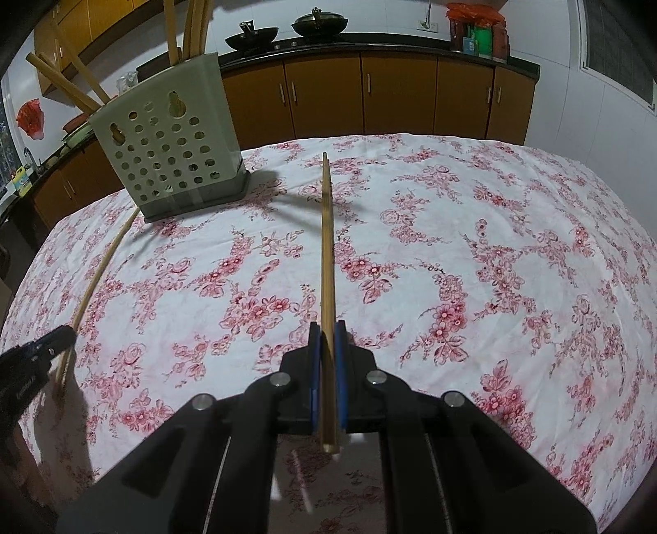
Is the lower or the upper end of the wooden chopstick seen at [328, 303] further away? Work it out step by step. Ends: upper [326, 152]; lower [329, 453]
Axis, lower to upper (right, down, forward): [-0.01, -0.73, 0.68]
Result: the upper end
